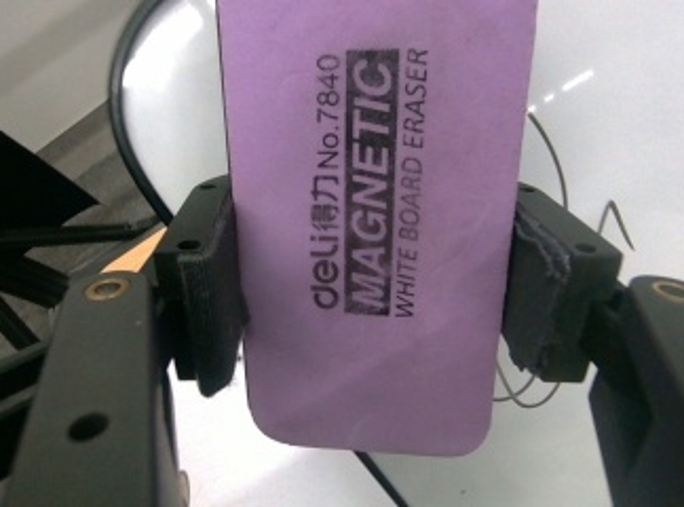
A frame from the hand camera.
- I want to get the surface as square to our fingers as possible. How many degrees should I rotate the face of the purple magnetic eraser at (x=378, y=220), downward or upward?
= Turn it 1° up
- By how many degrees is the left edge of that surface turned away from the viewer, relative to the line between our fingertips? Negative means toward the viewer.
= 6
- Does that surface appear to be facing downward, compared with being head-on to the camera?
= Yes
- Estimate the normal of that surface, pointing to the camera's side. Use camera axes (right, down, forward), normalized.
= [-0.09, 0.31, -0.95]
